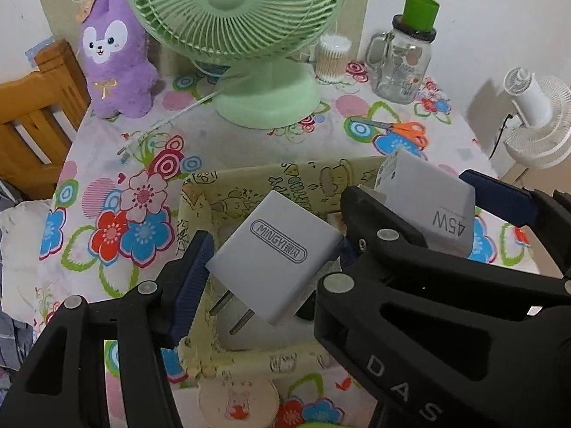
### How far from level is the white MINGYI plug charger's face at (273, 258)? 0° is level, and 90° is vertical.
12°

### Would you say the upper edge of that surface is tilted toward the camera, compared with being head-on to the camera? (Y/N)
N

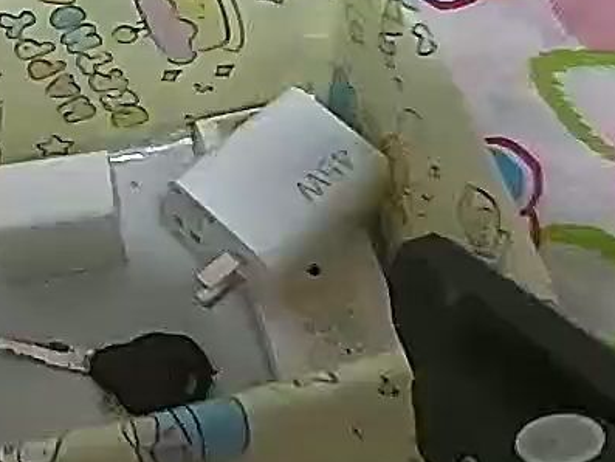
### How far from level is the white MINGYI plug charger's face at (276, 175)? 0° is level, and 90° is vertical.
3°

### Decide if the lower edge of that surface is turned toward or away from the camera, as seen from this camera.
toward

